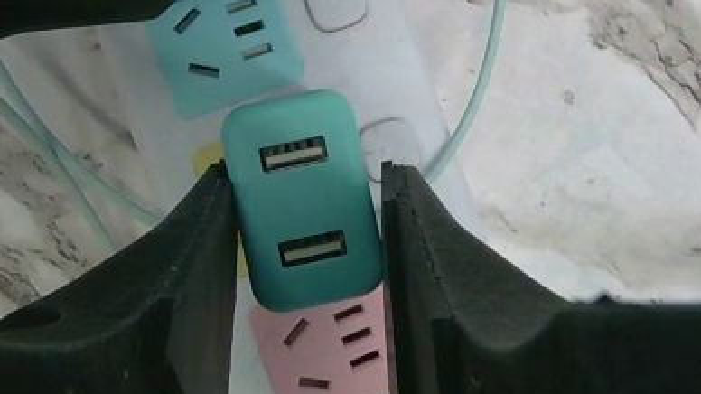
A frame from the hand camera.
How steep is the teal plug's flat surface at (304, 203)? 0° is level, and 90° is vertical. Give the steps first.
Normal (right, down, forward): x=0.07, y=0.09, z=-0.99
Up: x=0.18, y=0.08, z=-0.98
Result: 7°
